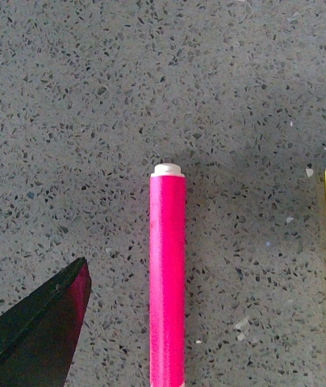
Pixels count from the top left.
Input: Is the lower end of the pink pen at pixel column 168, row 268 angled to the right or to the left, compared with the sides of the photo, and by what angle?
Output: 0 deg
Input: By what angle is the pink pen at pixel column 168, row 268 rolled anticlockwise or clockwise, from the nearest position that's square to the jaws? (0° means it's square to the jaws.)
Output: anticlockwise by 1 deg
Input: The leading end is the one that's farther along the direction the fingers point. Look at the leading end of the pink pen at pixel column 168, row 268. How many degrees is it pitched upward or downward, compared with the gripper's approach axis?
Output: upward by 59 deg
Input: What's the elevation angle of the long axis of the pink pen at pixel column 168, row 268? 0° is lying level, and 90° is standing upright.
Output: 3 deg
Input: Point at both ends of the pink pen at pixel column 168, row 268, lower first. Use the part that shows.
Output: column 167, row 386 and column 169, row 164
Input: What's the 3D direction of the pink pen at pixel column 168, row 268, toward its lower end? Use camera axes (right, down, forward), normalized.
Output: x=-0.01, y=1.00, z=-0.02
